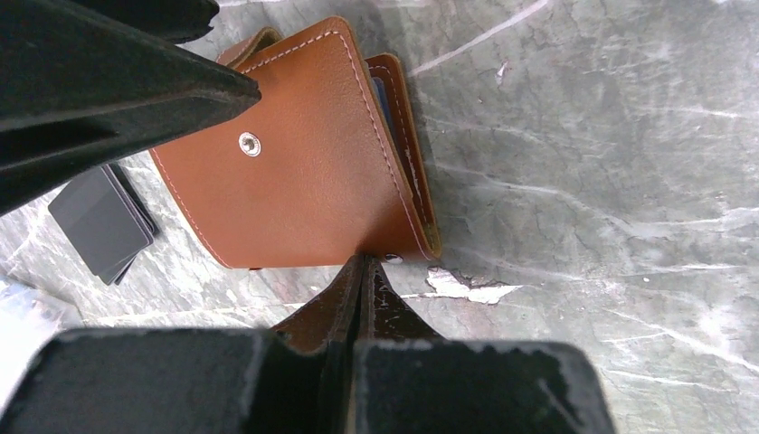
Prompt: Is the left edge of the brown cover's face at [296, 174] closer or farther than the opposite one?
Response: Farther

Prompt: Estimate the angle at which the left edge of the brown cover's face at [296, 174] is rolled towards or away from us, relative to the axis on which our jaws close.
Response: Away by 19°

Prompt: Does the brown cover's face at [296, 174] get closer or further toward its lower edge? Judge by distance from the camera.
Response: Further

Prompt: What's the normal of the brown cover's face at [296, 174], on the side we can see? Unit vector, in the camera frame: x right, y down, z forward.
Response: [-0.35, 0.48, -0.80]

